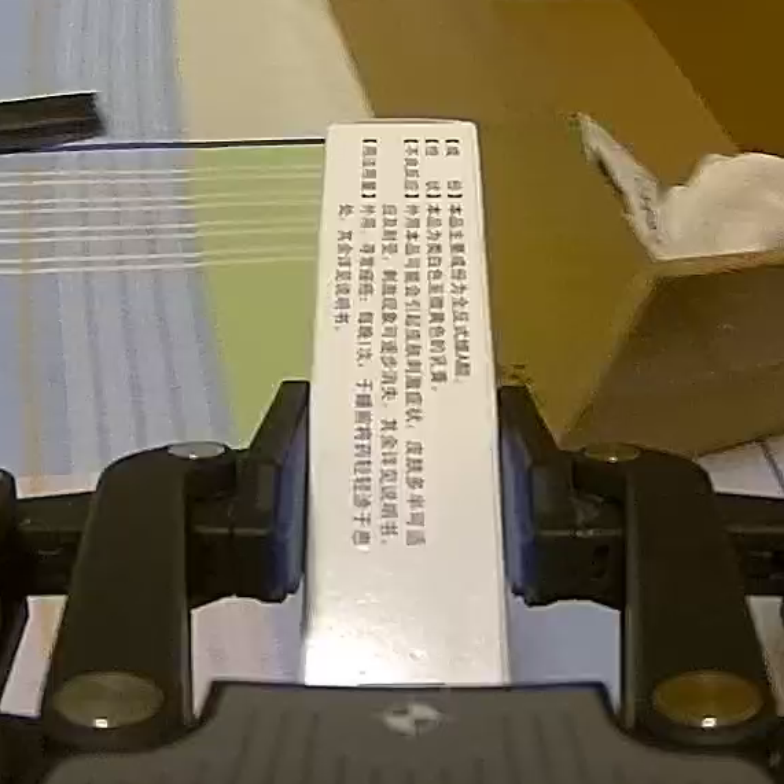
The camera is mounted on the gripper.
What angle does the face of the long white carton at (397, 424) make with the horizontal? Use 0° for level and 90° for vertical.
16 degrees.

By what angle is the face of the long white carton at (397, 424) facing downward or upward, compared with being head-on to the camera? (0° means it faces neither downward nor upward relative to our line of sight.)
Up by 27 degrees.

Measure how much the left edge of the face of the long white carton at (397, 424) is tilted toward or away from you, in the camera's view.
Away by 2 degrees.

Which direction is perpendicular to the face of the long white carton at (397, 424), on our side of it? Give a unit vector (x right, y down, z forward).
[-0.04, -0.48, -0.88]

